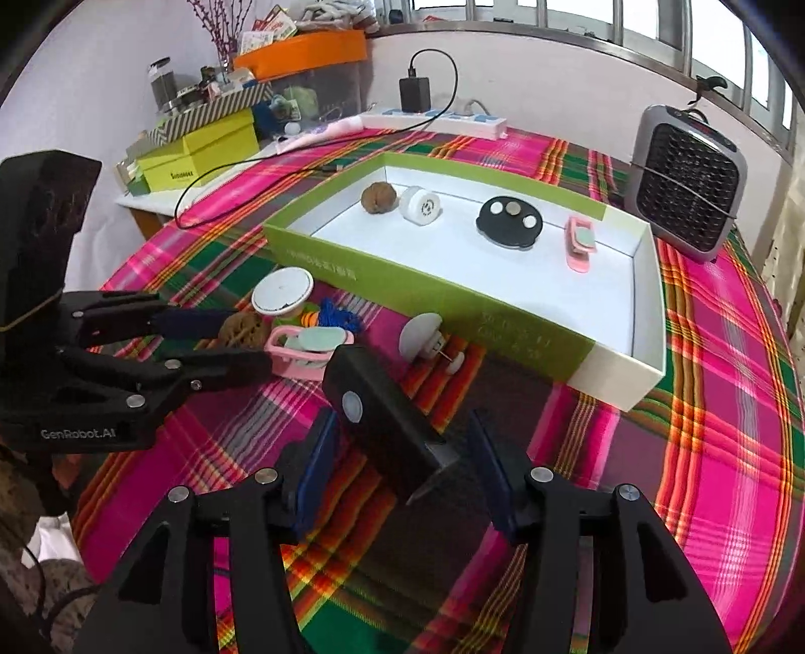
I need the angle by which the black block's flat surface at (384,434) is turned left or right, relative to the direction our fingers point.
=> 44 degrees left
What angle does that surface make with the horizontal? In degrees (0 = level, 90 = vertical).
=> 57 degrees
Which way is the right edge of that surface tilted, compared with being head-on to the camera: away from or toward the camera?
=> toward the camera
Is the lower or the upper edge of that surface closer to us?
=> the upper edge
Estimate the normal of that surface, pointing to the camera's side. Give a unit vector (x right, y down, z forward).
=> (-0.69, 0.09, -0.72)
